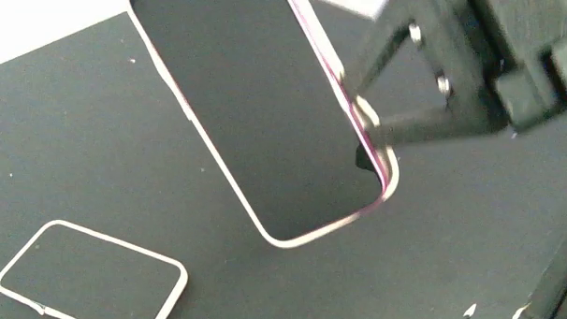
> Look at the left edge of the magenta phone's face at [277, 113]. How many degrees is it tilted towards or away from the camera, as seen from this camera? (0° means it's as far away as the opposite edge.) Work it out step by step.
Normal (right, down, forward): (-0.37, 0.23, -0.90)
Result: away by 23 degrees
